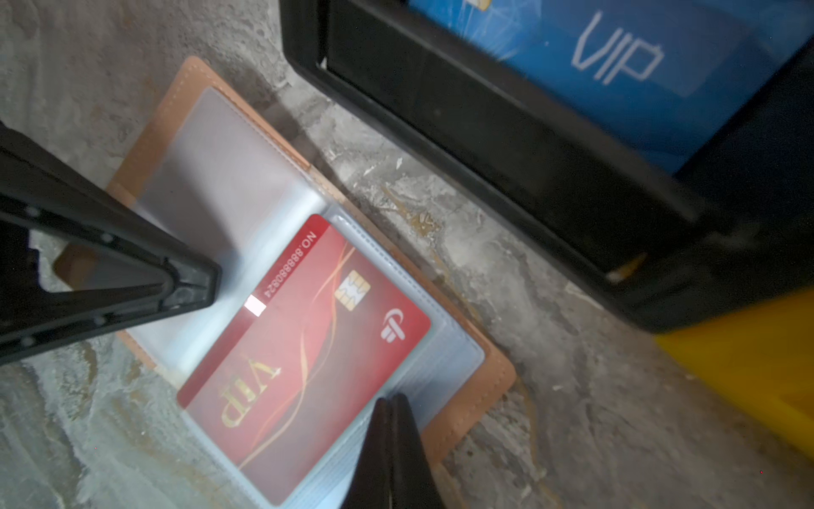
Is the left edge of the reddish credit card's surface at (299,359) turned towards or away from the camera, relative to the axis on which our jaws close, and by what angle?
Away from the camera by 9 degrees.
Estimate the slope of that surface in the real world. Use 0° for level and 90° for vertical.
4 degrees.
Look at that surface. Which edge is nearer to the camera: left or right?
The right edge.
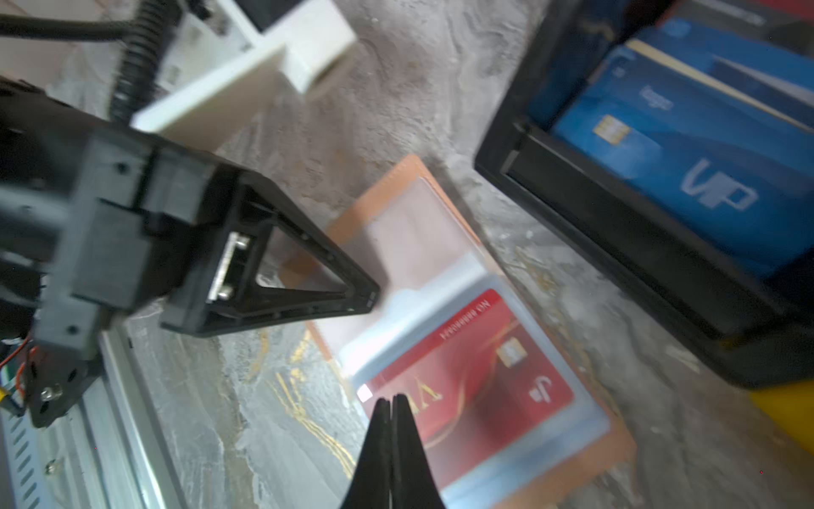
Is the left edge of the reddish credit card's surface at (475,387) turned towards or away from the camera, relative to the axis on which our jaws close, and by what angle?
Away from the camera by 17 degrees.
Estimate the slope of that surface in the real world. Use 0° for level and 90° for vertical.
2 degrees.
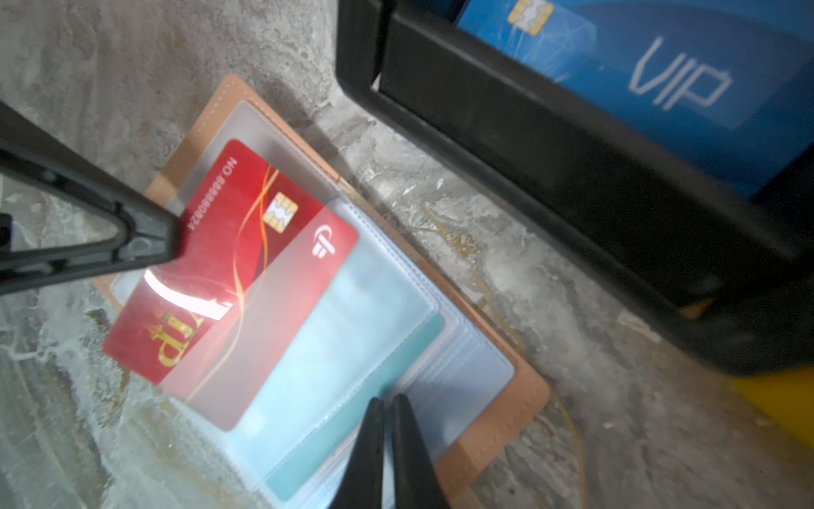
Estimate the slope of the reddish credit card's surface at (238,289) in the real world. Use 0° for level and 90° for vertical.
15 degrees.
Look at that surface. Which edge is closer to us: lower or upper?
The upper edge.
